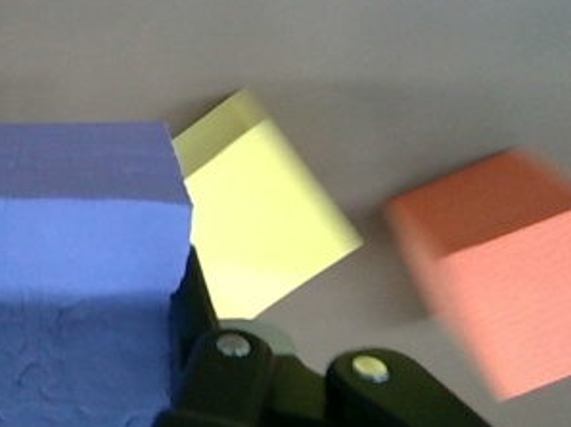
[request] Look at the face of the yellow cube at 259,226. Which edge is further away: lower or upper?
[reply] lower
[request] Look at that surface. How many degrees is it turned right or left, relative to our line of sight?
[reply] right by 9 deg
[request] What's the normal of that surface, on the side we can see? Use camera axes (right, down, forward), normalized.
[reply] (0.17, 0.35, -0.92)
